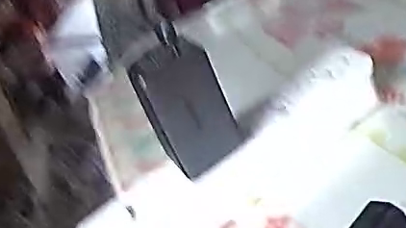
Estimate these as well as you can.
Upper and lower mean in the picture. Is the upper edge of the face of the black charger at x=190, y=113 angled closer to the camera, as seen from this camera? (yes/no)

Yes

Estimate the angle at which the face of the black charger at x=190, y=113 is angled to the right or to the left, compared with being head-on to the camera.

19° right

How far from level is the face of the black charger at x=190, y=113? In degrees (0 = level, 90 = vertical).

90°

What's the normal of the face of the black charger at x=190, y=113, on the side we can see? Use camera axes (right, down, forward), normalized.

[0.33, 0.27, -0.90]

